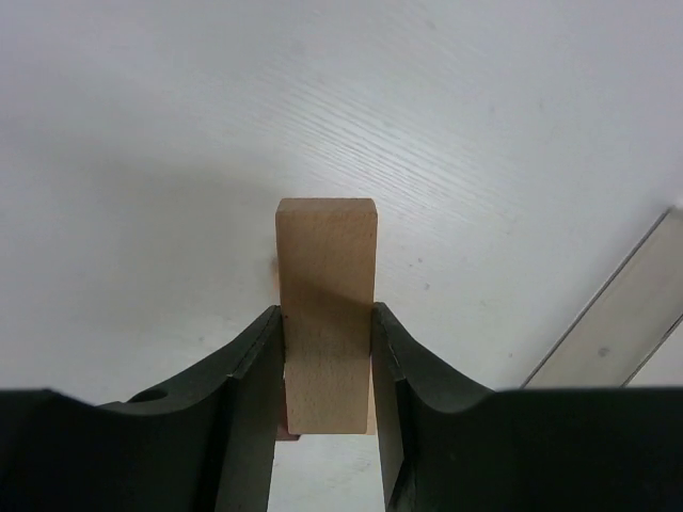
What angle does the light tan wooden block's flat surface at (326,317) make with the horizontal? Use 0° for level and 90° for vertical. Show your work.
Normal (right, down, forward): x=0.02, y=0.39, z=-0.92
Up: x=0.17, y=0.22, z=-0.96
Result: 13 deg

